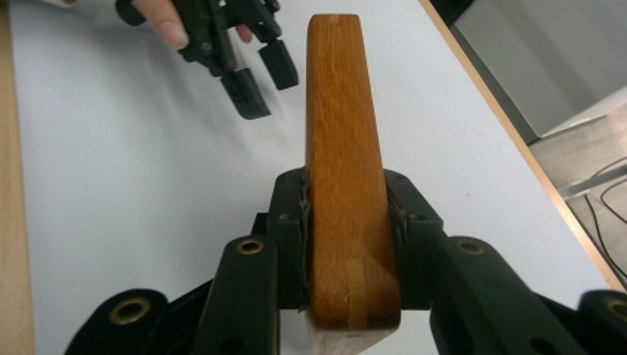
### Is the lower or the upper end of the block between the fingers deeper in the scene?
Upper.

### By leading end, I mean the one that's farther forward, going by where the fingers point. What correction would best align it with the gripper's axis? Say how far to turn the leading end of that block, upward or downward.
Turn it 42° down.

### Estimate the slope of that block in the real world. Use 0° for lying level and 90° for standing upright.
4°.

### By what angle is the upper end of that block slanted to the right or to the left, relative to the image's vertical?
6° left.

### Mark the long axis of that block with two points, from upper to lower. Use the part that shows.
[331, 13] and [361, 329]

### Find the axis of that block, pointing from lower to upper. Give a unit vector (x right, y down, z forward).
x=-0.03, y=-0.87, z=0.50

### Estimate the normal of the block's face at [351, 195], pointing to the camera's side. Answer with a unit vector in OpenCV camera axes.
x=0.05, y=-0.50, z=-0.86

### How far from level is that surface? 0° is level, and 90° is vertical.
18°.

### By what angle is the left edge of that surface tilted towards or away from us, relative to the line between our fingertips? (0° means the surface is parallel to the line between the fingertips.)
2° towards.

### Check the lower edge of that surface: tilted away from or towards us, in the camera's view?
Towards.

